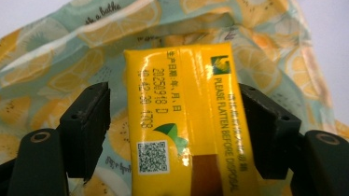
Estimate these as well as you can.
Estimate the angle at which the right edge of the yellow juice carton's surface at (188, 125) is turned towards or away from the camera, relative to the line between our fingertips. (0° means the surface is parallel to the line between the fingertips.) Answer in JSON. {"direction": "none", "degrees": 0}
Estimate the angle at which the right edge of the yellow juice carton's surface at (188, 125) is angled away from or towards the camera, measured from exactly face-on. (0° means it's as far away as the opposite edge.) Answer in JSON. {"direction": "away", "degrees": 11}
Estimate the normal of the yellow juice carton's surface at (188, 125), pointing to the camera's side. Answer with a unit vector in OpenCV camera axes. (0.12, -0.17, -0.98)
